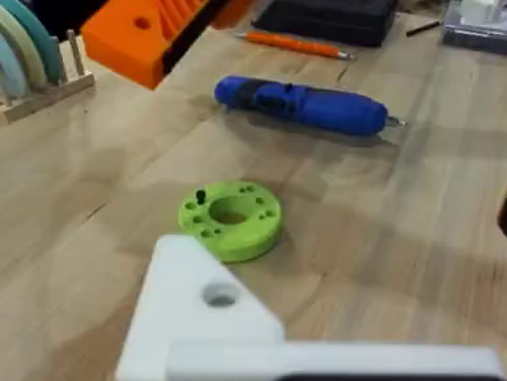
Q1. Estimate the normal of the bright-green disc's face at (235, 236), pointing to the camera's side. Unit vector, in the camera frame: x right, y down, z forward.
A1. x=0.01, y=-0.78, z=-0.63

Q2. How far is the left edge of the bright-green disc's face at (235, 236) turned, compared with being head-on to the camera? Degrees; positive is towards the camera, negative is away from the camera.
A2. -2

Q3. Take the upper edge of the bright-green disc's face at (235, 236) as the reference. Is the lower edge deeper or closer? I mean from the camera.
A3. closer

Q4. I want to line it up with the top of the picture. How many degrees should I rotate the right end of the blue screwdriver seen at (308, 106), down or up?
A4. turn it up by 12 degrees

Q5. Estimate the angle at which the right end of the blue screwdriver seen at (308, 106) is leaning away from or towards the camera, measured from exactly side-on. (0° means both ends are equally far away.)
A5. towards the camera by 17 degrees

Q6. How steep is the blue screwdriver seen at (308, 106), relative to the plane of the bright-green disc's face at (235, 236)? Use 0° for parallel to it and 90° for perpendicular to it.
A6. 2 degrees

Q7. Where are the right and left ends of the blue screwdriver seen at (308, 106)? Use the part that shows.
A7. (402, 125) and (216, 87)

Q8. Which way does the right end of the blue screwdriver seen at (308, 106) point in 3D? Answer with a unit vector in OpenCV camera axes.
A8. x=0.91, y=0.25, z=-0.35

